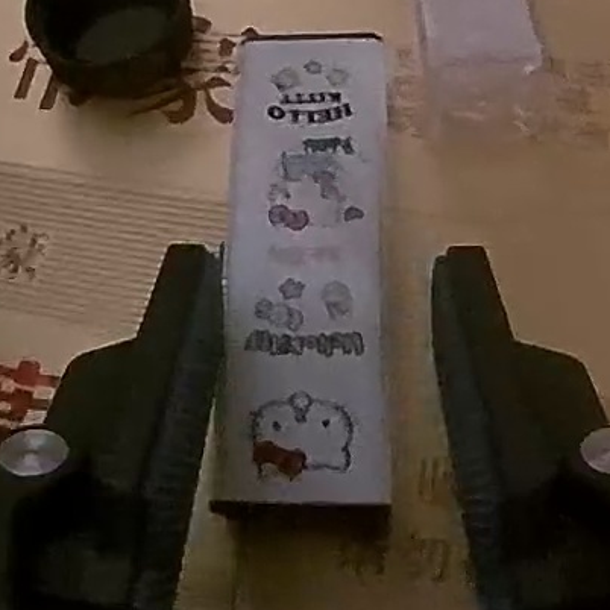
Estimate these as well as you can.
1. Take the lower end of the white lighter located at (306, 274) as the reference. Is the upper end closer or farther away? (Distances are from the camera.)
farther away
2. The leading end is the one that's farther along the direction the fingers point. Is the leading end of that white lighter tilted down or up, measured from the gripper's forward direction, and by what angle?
up by 39 degrees
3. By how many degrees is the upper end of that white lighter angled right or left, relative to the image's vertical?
0 degrees
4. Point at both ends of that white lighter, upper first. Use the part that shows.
(305, 32) and (308, 514)
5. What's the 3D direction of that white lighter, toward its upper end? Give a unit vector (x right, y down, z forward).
[0.00, -0.94, 0.33]
